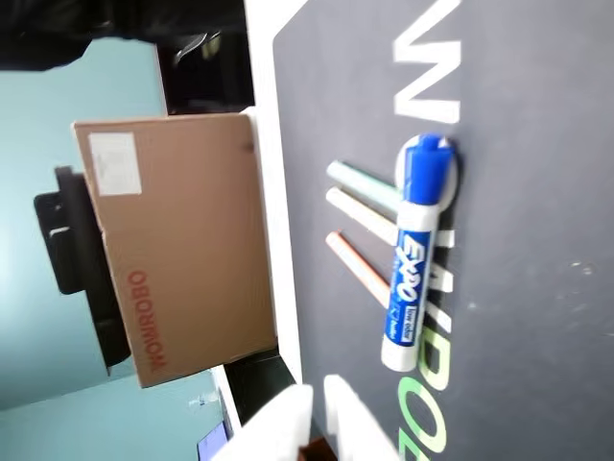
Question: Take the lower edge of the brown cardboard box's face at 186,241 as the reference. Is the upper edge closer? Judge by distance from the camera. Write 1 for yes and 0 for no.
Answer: 1

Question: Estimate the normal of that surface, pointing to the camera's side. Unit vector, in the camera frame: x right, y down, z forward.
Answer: [0.41, 0.26, -0.88]

